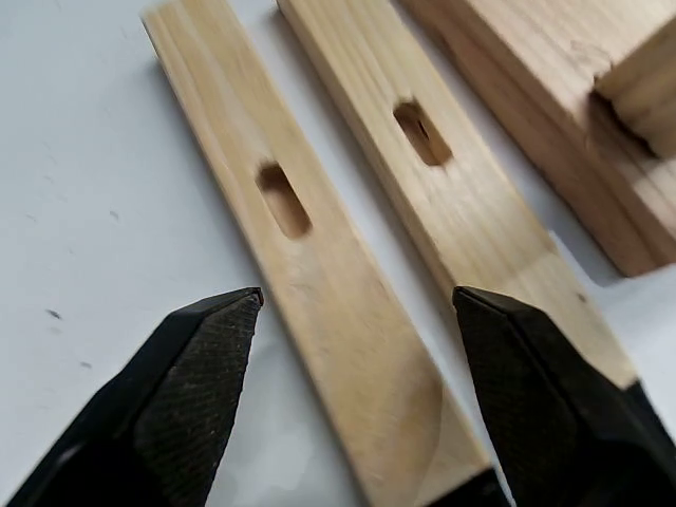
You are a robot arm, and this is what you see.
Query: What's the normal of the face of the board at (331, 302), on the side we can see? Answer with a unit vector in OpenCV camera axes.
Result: [-0.04, -0.32, -0.95]
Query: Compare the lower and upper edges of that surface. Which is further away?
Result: Upper
